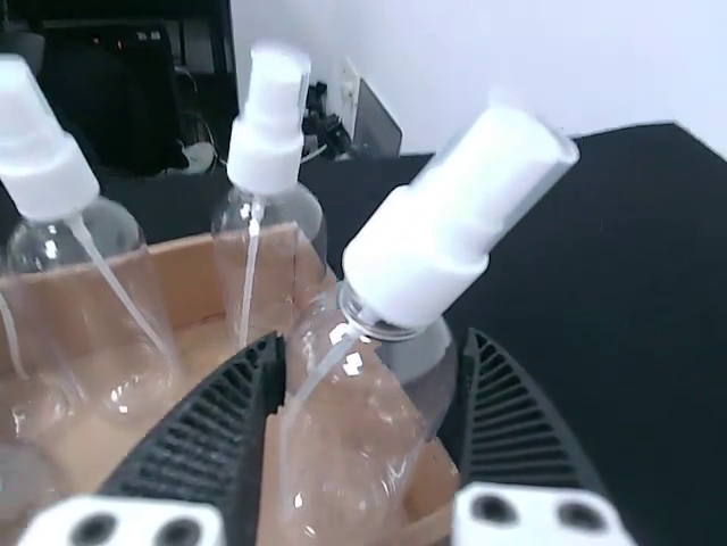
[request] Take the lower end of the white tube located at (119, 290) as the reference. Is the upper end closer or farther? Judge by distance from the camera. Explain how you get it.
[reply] Ends: upper (68, 218); lower (167, 357)
Axis, lower to upper (right, down, forward): x=-0.02, y=-0.59, z=-0.81
Result: closer
